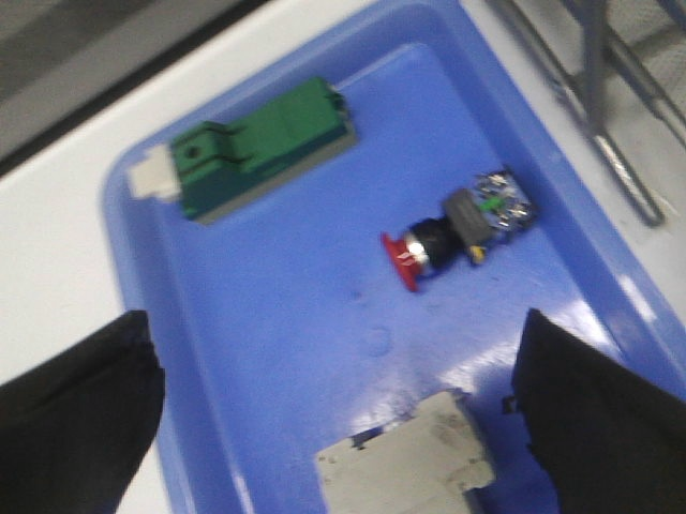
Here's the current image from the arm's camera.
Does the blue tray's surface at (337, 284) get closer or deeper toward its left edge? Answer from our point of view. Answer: deeper
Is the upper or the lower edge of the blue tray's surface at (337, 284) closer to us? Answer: lower
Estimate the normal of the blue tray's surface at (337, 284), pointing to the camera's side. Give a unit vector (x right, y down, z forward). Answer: x=-0.30, y=-0.24, z=-0.92
